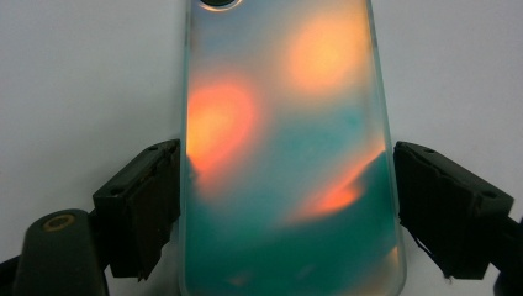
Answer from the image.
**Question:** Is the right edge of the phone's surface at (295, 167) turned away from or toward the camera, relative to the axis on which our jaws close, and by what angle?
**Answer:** 4° toward

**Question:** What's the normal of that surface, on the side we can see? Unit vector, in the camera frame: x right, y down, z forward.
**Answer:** [-0.07, -0.17, -0.98]

